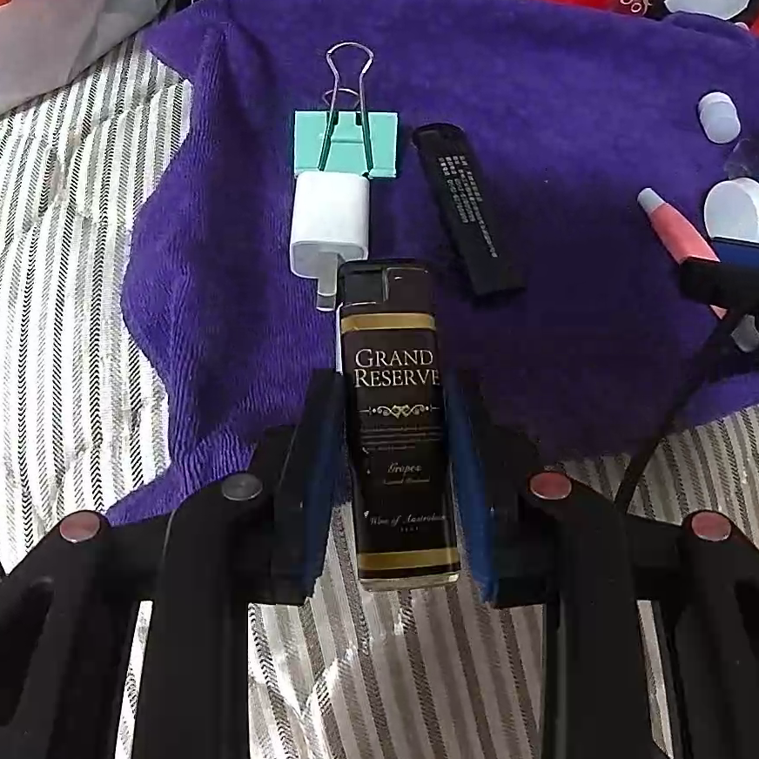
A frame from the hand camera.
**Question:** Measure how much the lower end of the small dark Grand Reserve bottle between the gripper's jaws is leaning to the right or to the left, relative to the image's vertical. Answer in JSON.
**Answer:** {"direction": "right", "degrees": 3}

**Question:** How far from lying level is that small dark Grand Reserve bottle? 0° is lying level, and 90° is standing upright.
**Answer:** 2°

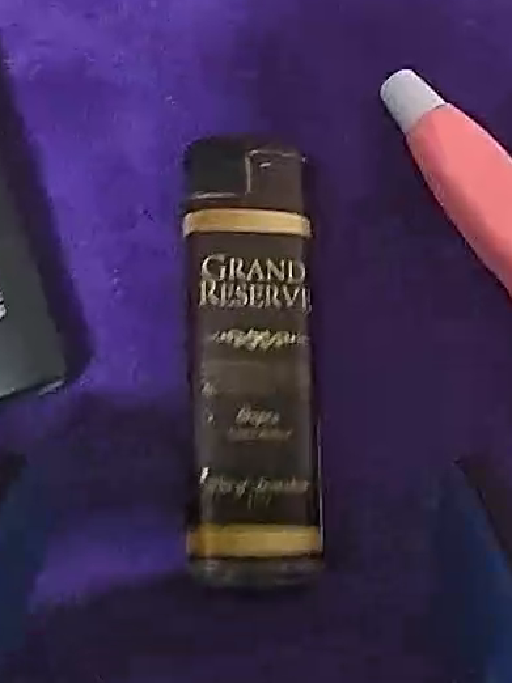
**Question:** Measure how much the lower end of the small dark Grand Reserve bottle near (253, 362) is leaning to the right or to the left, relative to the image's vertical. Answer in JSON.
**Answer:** {"direction": "none", "degrees": 0}

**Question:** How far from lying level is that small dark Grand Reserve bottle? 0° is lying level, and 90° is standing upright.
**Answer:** 2°

